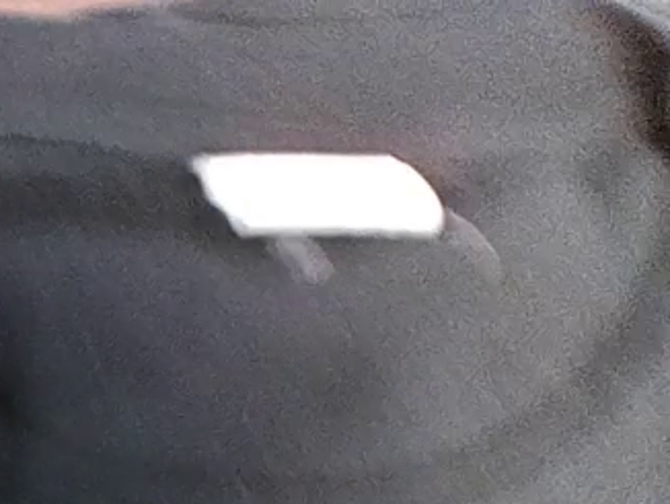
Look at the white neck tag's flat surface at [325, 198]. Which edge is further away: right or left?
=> Right.
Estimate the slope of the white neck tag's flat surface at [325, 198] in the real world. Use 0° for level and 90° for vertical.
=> 1 deg.
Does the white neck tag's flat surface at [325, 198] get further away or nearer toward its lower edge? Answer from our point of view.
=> Nearer.
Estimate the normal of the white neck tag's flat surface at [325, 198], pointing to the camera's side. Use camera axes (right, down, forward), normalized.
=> x=0.26, y=-0.28, z=-0.93
